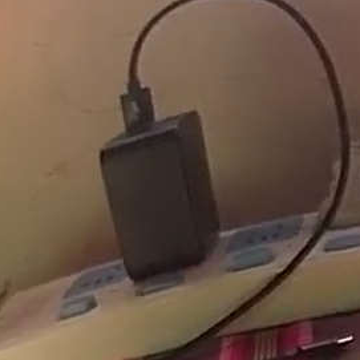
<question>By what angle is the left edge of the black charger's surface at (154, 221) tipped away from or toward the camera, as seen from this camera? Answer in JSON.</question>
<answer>{"direction": "away", "degrees": 11}</answer>
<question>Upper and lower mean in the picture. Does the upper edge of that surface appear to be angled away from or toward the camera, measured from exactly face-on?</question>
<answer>Toward.</answer>
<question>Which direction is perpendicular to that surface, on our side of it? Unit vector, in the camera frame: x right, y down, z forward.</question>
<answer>(-0.17, 0.25, -0.95)</answer>
